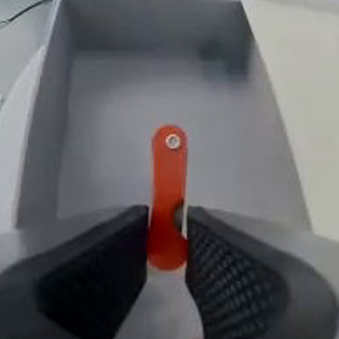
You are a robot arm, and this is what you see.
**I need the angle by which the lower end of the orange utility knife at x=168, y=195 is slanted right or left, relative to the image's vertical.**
3° left

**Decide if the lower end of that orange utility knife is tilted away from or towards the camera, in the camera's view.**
away

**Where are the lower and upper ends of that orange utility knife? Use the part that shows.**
x=165, y=270 and x=172, y=124

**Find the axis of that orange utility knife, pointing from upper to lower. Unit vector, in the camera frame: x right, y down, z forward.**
[-0.05, 0.98, 0.22]

